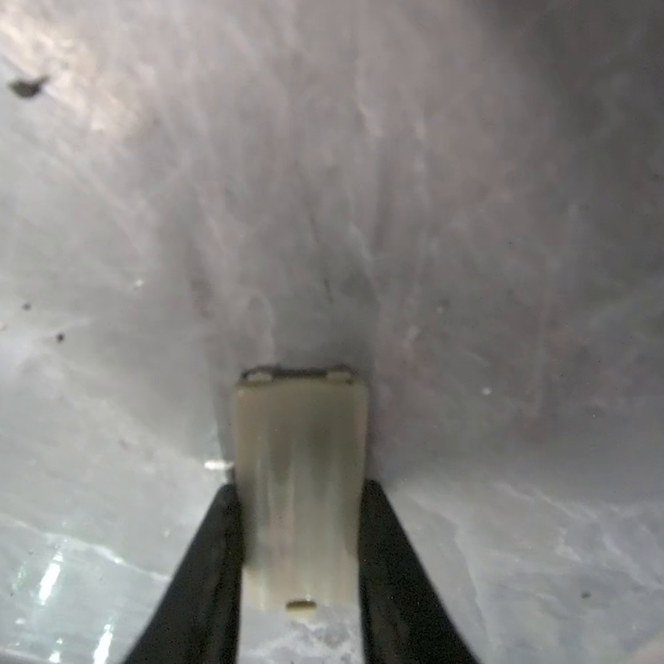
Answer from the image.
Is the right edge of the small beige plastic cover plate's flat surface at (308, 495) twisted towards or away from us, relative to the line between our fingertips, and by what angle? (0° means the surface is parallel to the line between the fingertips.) 1 degree away
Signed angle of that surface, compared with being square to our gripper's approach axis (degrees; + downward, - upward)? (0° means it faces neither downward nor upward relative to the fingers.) -9
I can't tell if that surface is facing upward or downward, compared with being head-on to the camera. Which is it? down
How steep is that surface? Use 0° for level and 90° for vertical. 15 degrees
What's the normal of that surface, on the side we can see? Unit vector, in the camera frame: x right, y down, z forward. [0.10, 0.47, -0.88]
